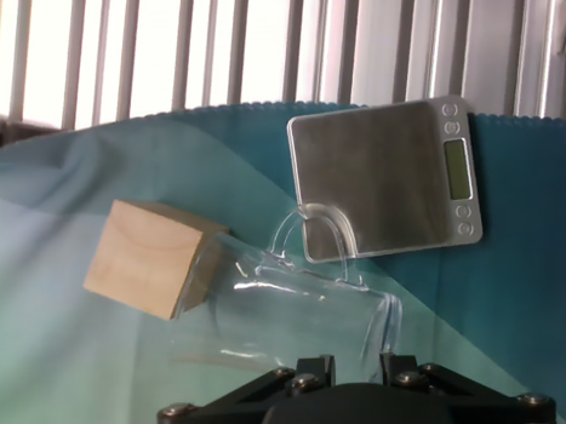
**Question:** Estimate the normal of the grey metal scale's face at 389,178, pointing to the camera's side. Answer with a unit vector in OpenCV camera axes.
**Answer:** [-0.16, 0.01, -0.99]

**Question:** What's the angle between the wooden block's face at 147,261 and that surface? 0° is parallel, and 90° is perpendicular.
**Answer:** 3°

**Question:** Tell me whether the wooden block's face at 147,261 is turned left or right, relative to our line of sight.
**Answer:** left

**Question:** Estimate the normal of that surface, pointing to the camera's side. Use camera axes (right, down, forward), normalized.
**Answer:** [-0.21, -0.01, -0.98]

